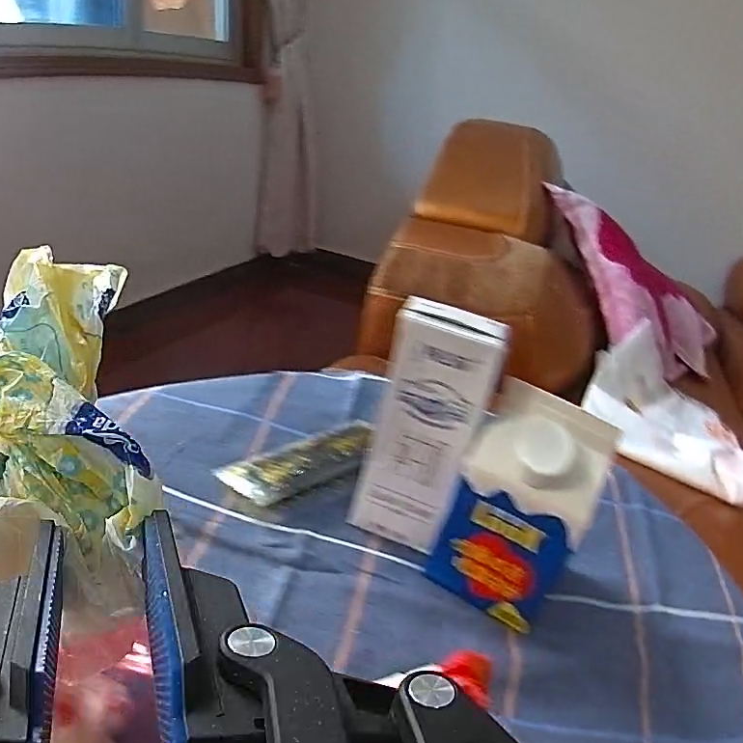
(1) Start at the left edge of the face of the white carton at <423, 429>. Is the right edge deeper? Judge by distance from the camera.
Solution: Nope.
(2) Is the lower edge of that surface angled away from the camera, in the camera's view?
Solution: Yep.
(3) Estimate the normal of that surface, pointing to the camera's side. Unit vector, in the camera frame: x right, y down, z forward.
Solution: x=-0.30, y=0.32, z=-0.90
